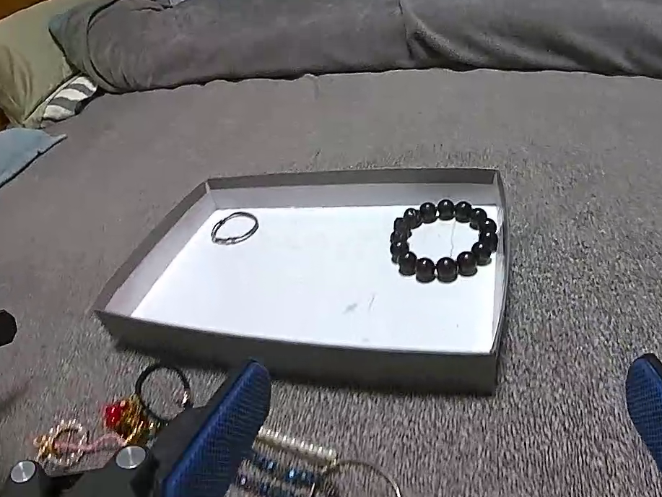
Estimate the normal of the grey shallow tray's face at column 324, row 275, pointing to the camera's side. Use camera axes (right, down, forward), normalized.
[-0.23, -0.77, -0.60]

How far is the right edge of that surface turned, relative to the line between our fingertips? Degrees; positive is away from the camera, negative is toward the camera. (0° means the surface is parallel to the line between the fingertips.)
-5

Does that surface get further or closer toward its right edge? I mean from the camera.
closer

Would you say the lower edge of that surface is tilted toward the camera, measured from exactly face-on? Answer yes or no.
yes

